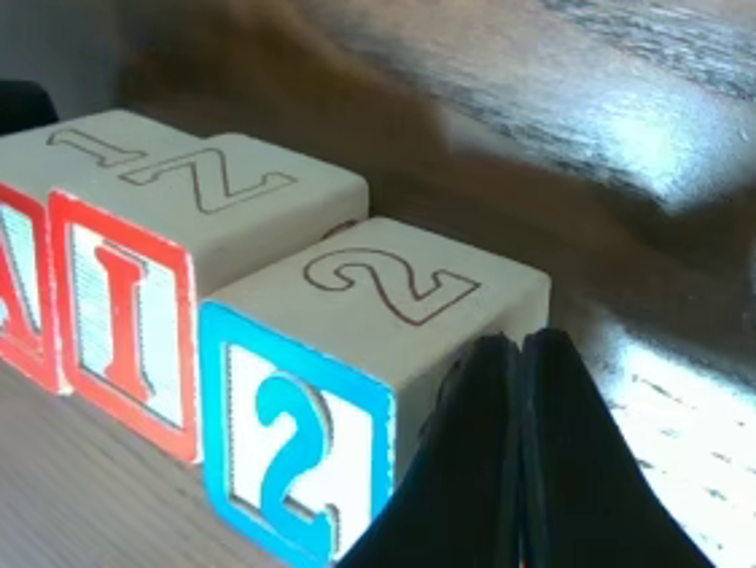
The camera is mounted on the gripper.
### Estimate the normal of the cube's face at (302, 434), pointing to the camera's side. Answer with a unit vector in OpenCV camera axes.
x=-0.64, y=0.34, z=-0.68

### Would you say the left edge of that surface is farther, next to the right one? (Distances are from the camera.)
yes

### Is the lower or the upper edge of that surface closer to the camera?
upper

